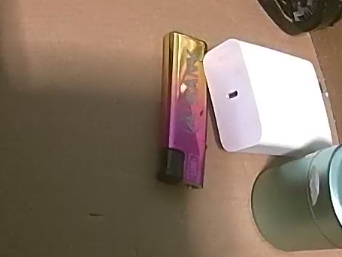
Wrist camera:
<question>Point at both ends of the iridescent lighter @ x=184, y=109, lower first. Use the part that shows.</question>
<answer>x=182, y=186 and x=183, y=33</answer>
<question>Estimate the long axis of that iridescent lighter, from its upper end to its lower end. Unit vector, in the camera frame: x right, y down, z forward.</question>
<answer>[-0.06, 0.92, -0.39]</answer>
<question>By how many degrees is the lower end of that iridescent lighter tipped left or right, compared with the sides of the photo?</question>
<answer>0°</answer>
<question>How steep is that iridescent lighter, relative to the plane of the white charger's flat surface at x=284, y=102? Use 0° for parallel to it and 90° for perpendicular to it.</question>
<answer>1°</answer>
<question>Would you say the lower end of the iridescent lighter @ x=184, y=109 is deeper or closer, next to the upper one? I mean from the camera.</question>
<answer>Closer</answer>
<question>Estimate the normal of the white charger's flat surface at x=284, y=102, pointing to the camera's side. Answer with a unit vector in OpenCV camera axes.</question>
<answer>[0.50, -0.29, -0.82]</answer>
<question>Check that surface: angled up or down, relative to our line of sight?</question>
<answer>Up</answer>
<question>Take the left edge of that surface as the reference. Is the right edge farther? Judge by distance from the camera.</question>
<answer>Yes</answer>
